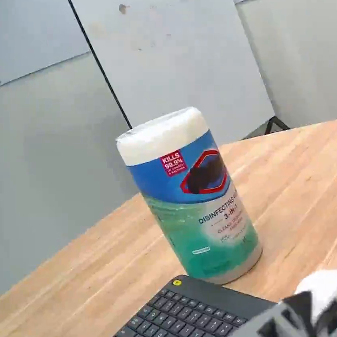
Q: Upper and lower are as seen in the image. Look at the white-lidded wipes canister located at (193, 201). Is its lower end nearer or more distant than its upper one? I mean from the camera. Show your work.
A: Ends: lower (230, 280); upper (157, 118)
Axis, upper to lower (right, down, forward): [0.39, 0.90, 0.22]
Result: more distant
